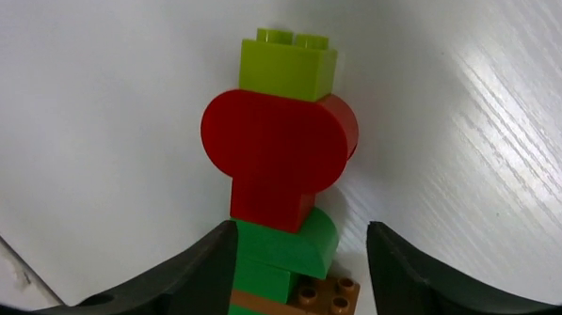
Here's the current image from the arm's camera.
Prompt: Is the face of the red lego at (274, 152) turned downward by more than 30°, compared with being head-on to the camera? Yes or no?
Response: no

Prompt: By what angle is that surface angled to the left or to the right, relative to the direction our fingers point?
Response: 18° to the left

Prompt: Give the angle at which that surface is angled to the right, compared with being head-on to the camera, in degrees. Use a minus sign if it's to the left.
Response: -21

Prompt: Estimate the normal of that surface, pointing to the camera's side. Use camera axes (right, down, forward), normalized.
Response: [-0.33, 0.28, -0.90]

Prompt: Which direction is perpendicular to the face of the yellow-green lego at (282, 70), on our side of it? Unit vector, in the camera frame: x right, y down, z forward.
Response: [-0.31, 0.26, -0.91]

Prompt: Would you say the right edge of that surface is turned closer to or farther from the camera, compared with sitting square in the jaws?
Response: closer to the camera

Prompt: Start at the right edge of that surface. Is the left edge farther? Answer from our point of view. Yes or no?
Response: yes

